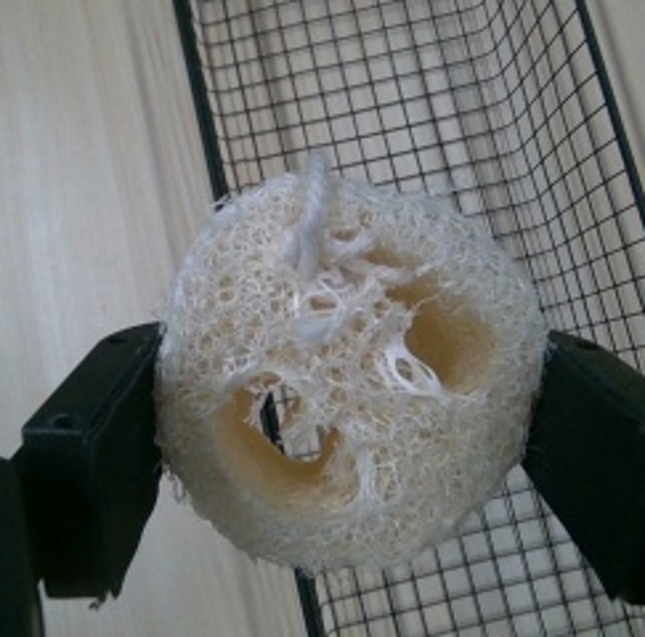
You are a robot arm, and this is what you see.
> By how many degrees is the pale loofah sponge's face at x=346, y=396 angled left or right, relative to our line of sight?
6° right
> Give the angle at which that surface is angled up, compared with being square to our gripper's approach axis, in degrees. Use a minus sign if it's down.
11
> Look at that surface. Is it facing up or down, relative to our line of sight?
down
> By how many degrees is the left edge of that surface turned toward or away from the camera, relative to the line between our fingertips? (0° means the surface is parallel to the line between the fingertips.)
0°
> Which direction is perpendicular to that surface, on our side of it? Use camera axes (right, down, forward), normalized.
(0.07, 0.13, -0.99)
